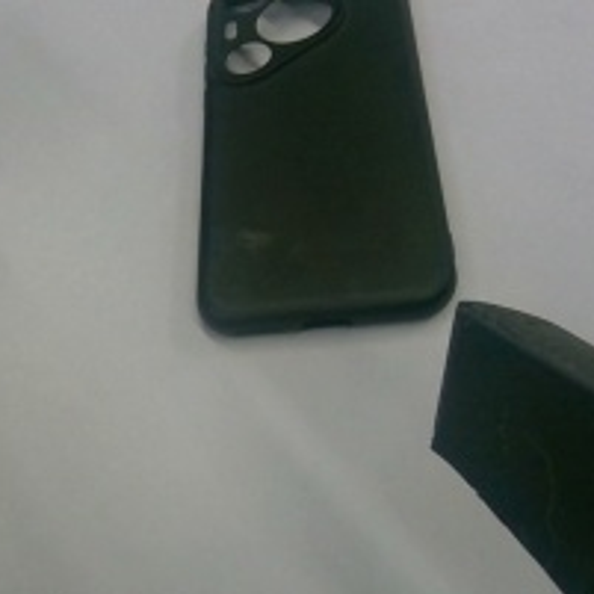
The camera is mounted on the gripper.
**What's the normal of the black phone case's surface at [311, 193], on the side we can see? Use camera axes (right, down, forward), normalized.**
x=-0.08, y=-0.50, z=-0.86

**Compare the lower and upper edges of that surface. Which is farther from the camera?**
upper

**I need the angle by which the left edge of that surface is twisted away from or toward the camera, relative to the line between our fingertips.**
16° away

